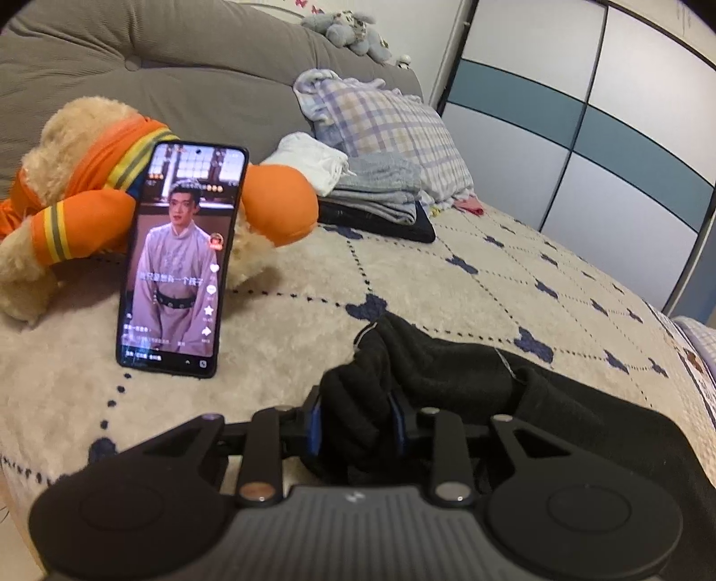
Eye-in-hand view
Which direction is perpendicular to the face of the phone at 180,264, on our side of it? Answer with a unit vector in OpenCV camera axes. (0.34, -0.06, -0.94)
